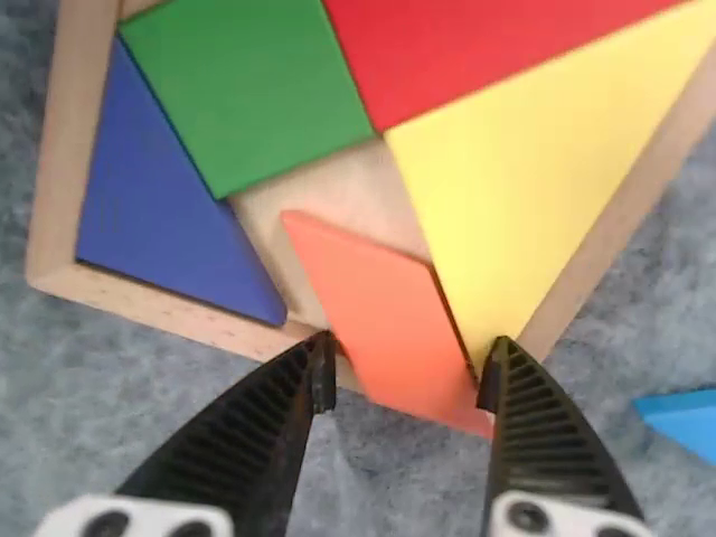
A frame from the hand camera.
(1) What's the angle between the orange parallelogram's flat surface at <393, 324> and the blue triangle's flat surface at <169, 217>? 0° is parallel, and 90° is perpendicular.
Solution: 2 degrees
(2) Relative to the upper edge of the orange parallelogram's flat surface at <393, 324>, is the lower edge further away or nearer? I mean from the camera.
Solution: Further away
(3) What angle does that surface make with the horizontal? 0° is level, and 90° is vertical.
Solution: 2 degrees
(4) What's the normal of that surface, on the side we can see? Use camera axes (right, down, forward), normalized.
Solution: (-0.03, 0.43, -0.90)
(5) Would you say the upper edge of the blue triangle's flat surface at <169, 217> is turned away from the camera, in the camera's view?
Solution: No
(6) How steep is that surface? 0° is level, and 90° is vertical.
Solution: 2 degrees
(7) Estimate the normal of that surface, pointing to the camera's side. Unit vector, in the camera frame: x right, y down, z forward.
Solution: (-0.04, 0.40, -0.92)
